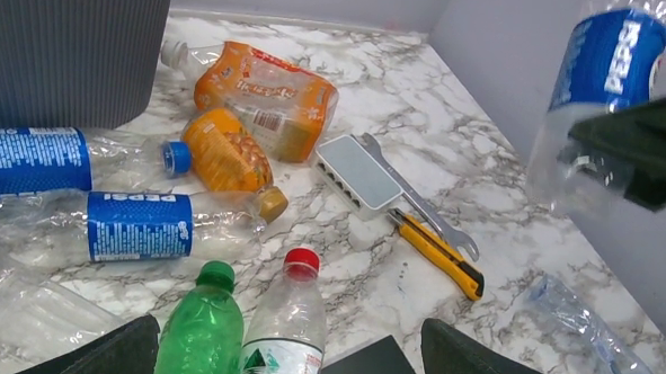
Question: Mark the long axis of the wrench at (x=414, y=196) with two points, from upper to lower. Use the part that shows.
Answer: (x=354, y=131) and (x=474, y=261)

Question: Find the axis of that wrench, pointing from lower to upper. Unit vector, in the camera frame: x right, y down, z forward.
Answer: (-0.64, -0.71, 0.30)

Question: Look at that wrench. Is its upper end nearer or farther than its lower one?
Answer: Farther

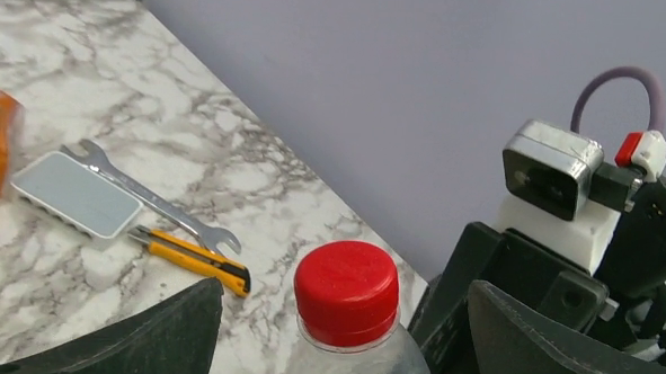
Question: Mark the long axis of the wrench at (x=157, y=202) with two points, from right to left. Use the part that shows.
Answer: (x=237, y=255) and (x=65, y=141)

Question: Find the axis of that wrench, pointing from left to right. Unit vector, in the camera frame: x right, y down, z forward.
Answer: (0.79, 0.60, 0.17)

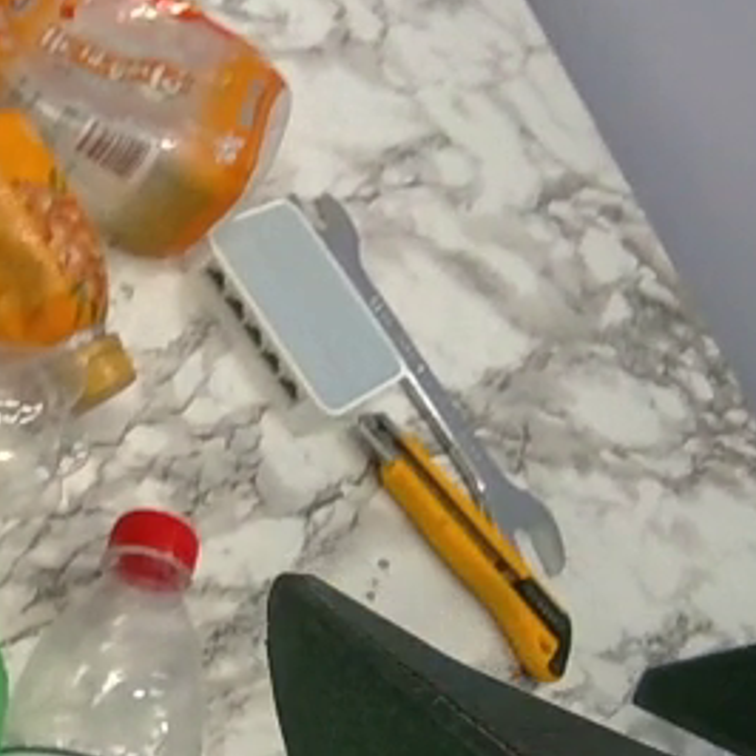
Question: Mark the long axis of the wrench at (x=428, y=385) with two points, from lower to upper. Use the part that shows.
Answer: (x=549, y=577) and (x=311, y=203)

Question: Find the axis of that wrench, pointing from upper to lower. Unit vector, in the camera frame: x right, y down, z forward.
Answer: (0.52, 0.85, -0.04)

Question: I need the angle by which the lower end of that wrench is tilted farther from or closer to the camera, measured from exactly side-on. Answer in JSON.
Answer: {"direction": "closer", "degrees": 1}

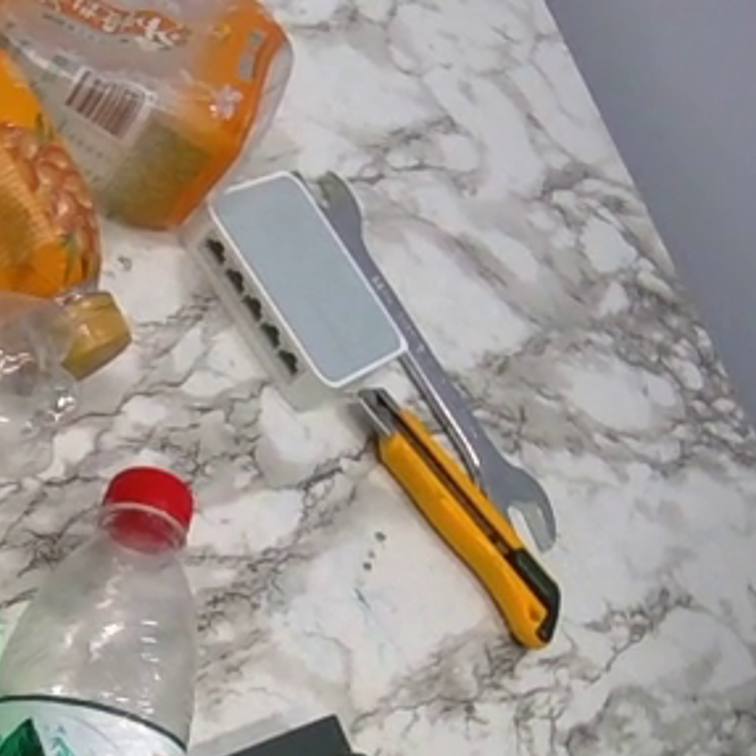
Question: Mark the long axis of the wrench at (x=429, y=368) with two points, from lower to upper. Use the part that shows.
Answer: (x=541, y=551) and (x=315, y=183)

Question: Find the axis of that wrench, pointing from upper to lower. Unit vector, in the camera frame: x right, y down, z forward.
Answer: (0.53, 0.84, -0.08)

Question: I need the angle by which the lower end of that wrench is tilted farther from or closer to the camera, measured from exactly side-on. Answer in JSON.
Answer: {"direction": "closer", "degrees": 4}

